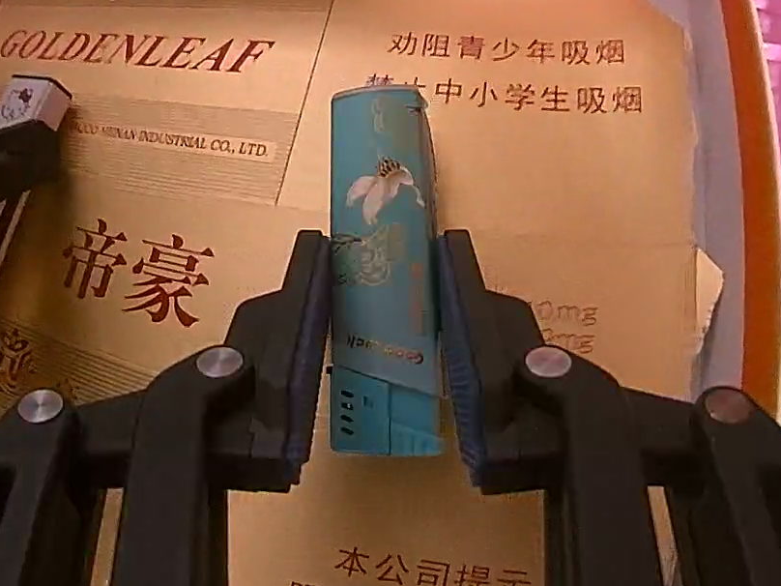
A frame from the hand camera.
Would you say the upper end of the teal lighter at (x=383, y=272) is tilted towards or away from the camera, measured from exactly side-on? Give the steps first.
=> Ends: upper (x=377, y=87); lower (x=389, y=456)
Axis, lower to upper (right, down, forward): x=-0.04, y=-0.99, z=0.16
Result: away from the camera
